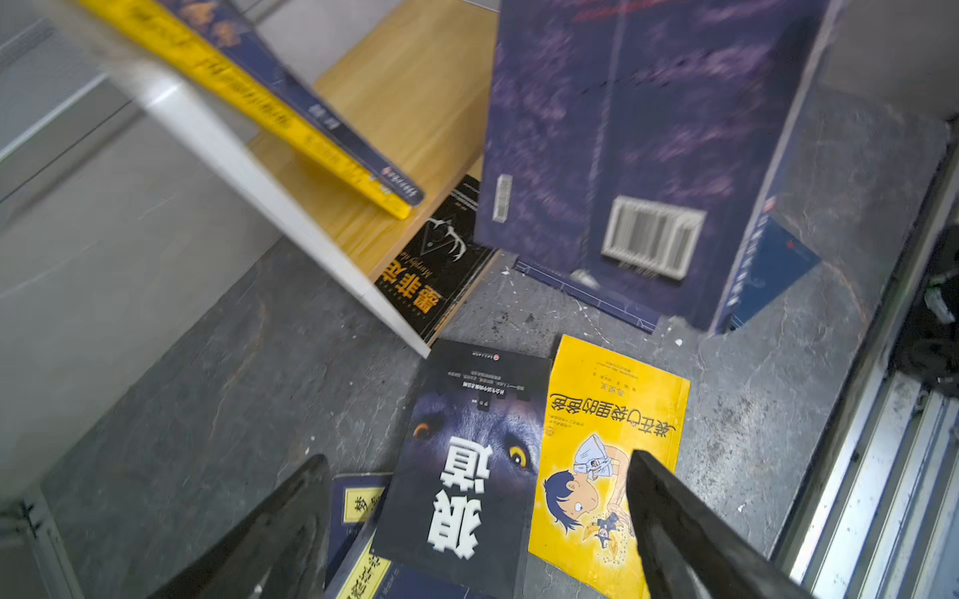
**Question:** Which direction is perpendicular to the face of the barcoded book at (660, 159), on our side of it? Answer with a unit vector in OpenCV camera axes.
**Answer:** [-0.79, 0.16, -0.59]

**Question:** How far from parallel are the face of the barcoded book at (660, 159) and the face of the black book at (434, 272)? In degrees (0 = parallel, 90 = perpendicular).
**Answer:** 54°

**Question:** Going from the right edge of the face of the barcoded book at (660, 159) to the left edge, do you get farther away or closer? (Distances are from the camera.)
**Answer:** farther away

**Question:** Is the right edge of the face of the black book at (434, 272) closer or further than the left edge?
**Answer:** closer

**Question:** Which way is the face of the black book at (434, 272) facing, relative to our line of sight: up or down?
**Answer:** up

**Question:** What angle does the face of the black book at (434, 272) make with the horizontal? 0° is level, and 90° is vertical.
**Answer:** 1°

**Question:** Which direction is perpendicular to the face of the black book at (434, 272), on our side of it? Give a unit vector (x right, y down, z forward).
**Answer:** [-0.11, -0.35, -0.93]

